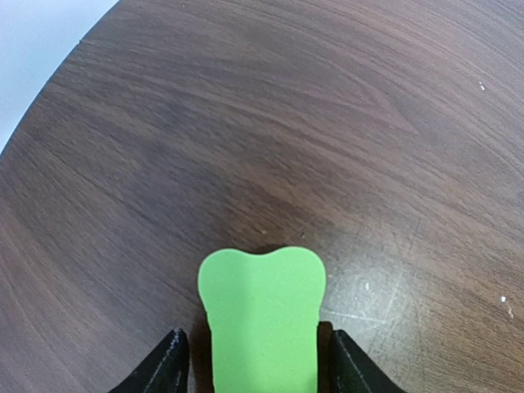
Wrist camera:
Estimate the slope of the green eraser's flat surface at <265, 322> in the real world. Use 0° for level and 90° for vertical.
1 degree
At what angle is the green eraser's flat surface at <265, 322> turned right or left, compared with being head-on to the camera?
3 degrees left
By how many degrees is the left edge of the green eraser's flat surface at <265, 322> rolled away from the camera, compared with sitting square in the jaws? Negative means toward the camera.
4
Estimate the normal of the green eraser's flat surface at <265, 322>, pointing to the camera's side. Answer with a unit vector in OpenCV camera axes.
x=-0.06, y=-0.24, z=-0.97
